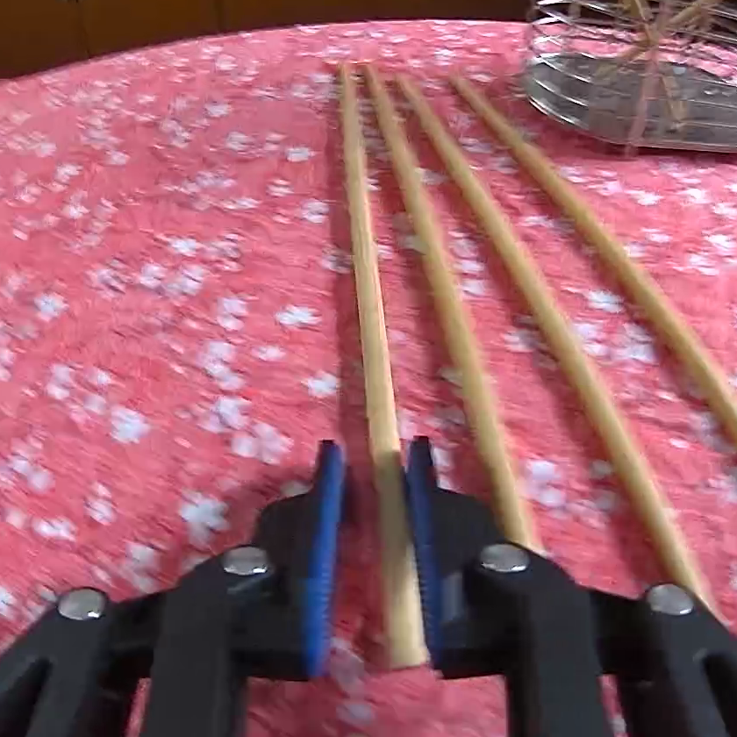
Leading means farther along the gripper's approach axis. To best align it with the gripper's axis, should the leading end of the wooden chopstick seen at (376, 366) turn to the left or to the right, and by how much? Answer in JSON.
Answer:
{"turn": "right", "degrees": 6}
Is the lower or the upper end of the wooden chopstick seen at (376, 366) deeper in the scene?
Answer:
Upper.
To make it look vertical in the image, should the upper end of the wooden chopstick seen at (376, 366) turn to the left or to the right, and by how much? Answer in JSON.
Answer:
{"turn": "right", "degrees": 6}
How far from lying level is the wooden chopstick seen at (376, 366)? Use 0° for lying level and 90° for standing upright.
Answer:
0 deg.
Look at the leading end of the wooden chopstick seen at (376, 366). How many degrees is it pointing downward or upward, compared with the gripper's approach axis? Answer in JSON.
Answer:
{"direction": "up", "degrees": 36}
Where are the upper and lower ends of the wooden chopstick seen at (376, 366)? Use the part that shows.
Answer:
(345, 64) and (408, 667)
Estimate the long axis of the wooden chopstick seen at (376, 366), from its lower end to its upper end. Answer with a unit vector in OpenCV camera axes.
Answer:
[-0.08, -0.83, 0.56]
